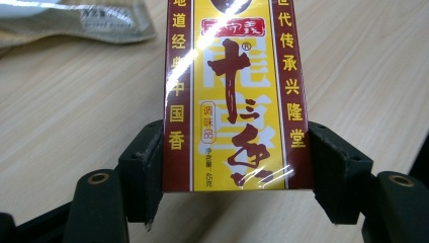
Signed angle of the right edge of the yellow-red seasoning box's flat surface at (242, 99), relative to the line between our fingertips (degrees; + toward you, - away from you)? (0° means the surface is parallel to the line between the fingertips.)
0
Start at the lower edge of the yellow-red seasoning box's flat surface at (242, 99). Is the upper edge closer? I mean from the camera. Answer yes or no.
no
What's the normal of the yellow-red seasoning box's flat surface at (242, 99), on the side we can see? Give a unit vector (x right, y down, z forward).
(0.00, -0.19, -0.98)
